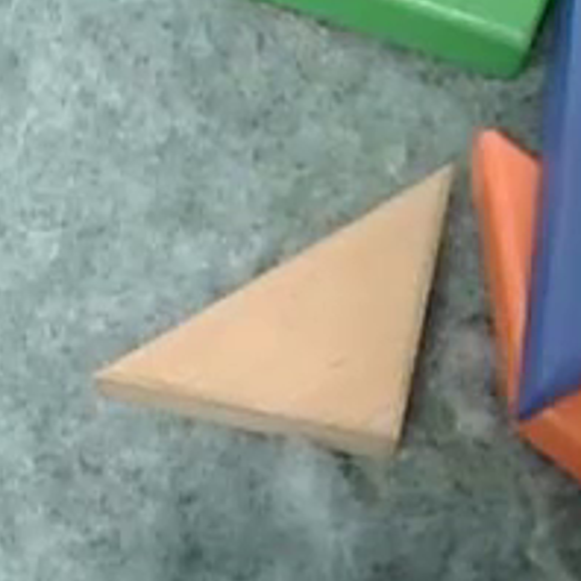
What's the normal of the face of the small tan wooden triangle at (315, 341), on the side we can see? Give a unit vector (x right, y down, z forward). [-0.03, -0.44, -0.90]
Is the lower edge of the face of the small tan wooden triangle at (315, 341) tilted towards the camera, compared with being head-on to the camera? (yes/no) yes
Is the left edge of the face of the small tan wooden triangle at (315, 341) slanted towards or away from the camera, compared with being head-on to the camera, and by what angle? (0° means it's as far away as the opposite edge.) 1° away
